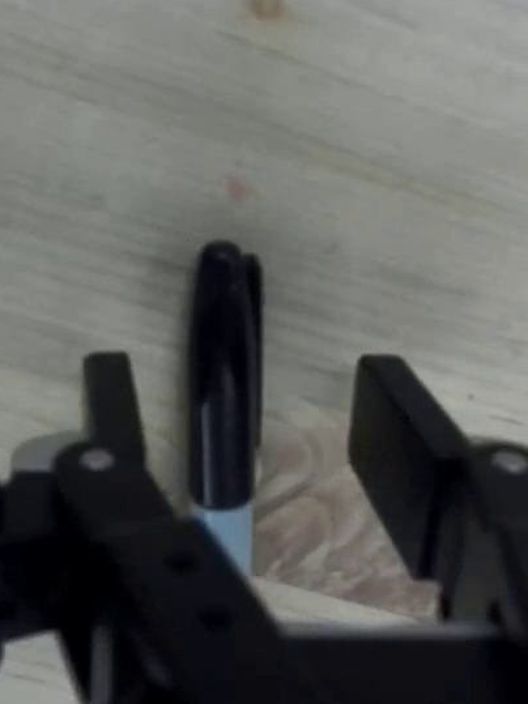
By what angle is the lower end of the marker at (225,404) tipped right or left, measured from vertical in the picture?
0°
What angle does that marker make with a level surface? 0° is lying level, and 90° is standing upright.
1°
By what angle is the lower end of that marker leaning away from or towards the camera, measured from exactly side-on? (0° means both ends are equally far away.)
27° away
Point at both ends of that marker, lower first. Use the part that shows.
(225,572) and (225,242)
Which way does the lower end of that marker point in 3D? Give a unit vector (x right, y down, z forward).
[-0.02, 0.92, 0.39]
